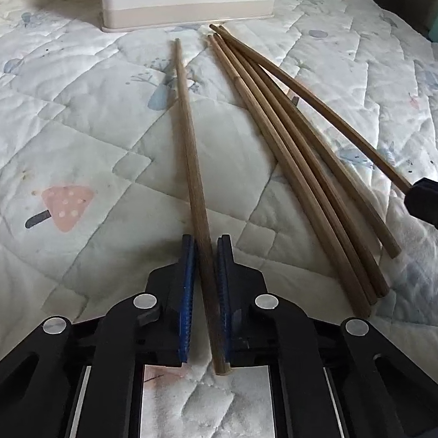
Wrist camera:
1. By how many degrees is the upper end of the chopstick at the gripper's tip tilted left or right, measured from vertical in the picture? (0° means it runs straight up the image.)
left by 8°
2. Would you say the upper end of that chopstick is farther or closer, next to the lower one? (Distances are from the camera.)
farther
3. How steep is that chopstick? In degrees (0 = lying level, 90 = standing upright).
1°
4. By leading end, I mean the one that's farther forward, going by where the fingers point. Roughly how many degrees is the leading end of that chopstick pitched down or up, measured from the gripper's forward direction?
up by 37°
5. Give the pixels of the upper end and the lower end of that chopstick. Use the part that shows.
176,38 and 222,375
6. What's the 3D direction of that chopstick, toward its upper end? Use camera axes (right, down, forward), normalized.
[-0.15, -0.88, 0.45]
